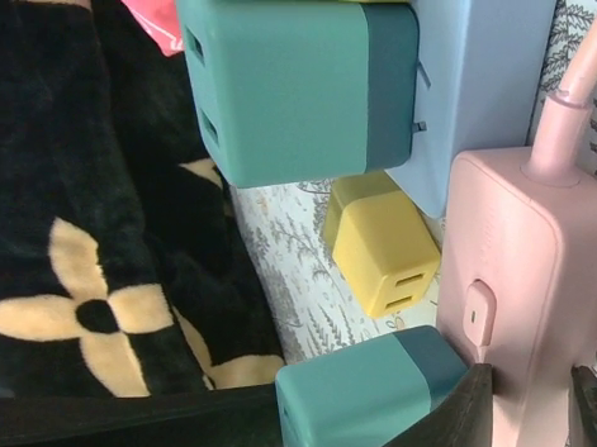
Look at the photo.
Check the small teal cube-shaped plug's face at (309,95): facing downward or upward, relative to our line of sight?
Down.

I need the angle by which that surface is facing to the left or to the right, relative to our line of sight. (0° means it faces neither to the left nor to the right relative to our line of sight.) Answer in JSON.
{"direction": "right", "degrees": 22}

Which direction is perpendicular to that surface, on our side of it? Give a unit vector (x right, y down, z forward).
x=0.35, y=0.50, z=-0.79

